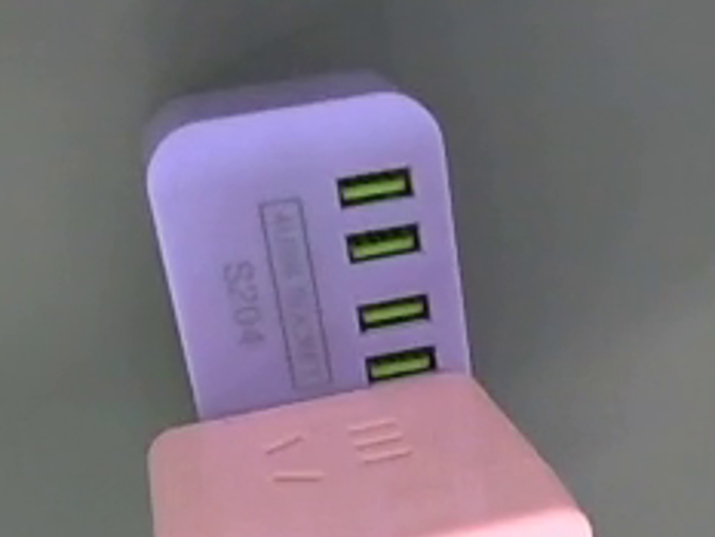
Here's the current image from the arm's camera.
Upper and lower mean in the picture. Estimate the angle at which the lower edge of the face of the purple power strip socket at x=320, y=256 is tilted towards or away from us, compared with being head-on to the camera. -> 13 deg away
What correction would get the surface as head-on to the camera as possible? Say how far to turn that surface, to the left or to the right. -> turn it 8 deg left
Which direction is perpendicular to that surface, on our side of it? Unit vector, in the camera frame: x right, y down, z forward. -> x=0.16, y=0.24, z=-0.96
